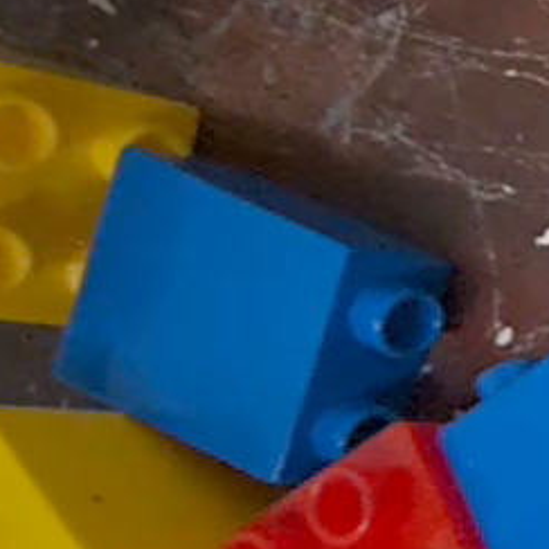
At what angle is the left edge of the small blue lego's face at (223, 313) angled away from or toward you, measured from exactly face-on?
51 degrees away from me
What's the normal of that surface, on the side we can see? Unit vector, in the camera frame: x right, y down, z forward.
(-0.76, -0.09, -0.65)
